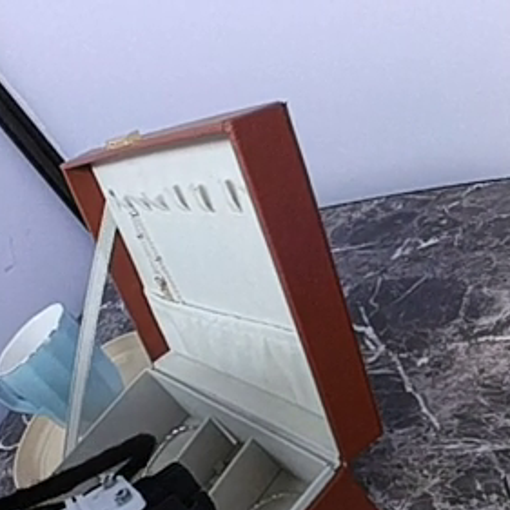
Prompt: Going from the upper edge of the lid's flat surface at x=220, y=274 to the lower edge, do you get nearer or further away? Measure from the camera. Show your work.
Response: Normal (right, down, forward): (-0.78, 0.42, -0.47)
Result: Further away

